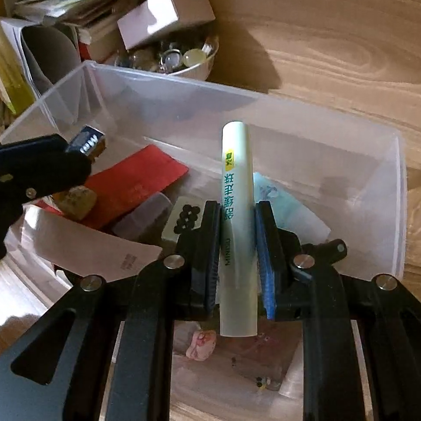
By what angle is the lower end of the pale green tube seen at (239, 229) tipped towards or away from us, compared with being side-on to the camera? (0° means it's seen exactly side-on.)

18° towards.

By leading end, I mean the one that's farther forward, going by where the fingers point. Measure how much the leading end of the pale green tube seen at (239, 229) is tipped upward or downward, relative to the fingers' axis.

42° up.

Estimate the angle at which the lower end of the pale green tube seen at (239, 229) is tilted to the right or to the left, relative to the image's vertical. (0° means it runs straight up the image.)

0°.

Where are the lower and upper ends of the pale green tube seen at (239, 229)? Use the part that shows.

(238, 337) and (238, 121)

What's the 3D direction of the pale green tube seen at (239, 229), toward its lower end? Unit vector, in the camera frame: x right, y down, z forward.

[-0.04, 0.94, -0.33]

